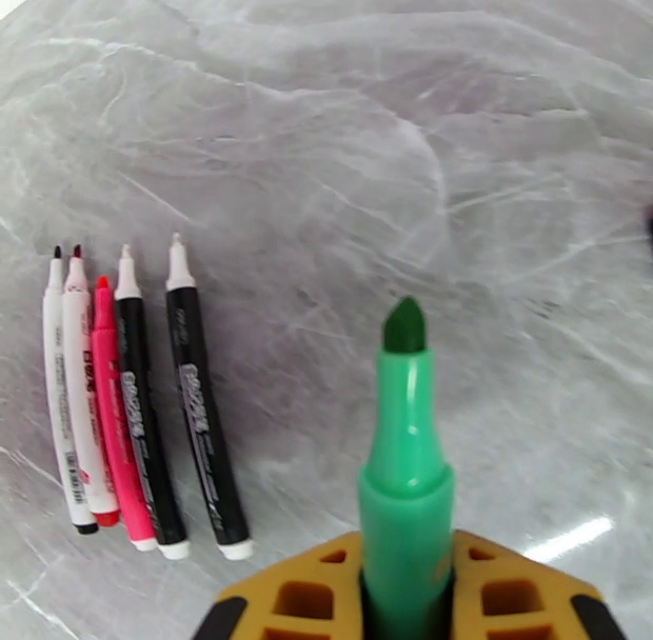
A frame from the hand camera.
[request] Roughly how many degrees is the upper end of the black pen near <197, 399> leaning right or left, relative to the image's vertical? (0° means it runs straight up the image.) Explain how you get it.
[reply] Ends: upper <175, 234>; lower <242, 559>
Result: Left by 12 deg.
